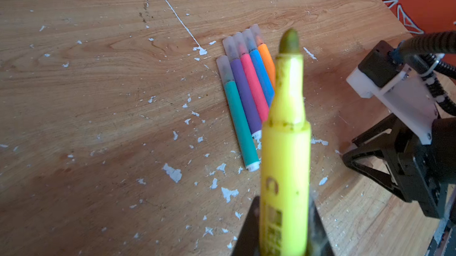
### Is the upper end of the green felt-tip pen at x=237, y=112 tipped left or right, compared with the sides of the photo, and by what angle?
left by 15 deg

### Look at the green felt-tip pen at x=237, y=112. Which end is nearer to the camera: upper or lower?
the lower end

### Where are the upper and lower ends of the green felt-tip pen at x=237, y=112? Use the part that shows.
x=222, y=55 and x=253, y=171

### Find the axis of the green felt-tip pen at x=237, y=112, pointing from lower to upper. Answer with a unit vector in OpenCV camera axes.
(-0.26, -0.92, 0.29)

